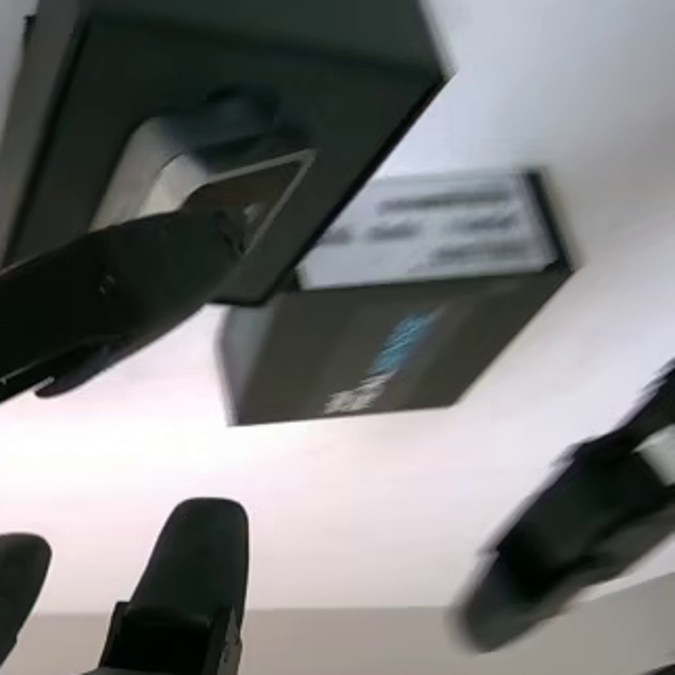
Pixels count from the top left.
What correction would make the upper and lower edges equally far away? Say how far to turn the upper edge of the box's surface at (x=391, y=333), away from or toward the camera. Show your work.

Normal (right, down, forward): (0.25, 0.82, -0.52)
Result: Turn it away from the camera by 58°

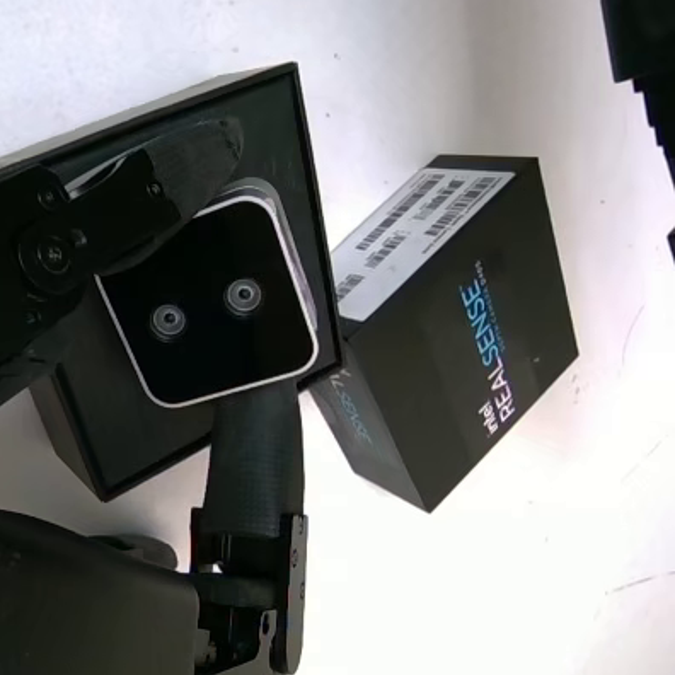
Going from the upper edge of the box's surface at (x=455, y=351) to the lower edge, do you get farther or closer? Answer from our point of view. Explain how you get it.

Normal (right, down, forward): (0.67, 0.23, -0.70)
Result: Farther

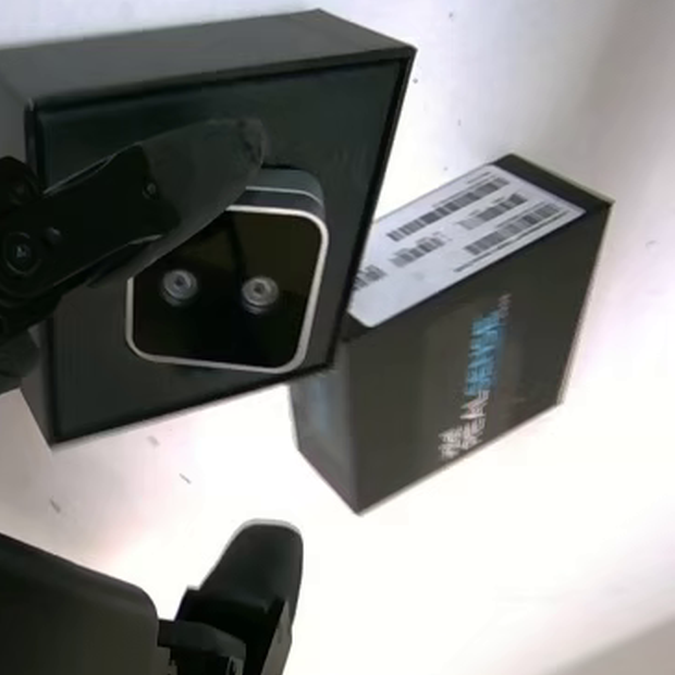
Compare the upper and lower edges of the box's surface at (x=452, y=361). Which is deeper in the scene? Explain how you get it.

Normal (right, down, forward): (0.58, 0.53, -0.61)
Result: Lower

